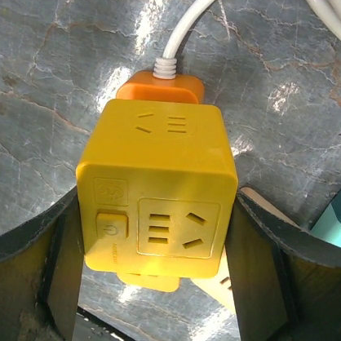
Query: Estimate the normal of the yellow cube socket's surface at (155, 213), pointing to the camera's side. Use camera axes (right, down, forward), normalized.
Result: (-0.01, 0.50, -0.87)
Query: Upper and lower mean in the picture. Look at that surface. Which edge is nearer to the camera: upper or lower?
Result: The upper edge
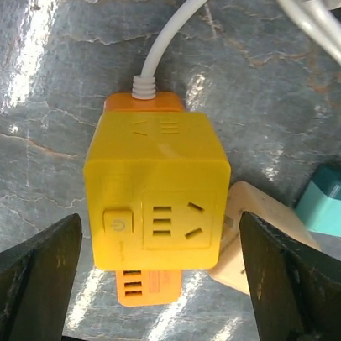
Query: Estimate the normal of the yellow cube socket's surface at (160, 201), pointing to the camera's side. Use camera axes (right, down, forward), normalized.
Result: (0.09, 0.44, -0.89)
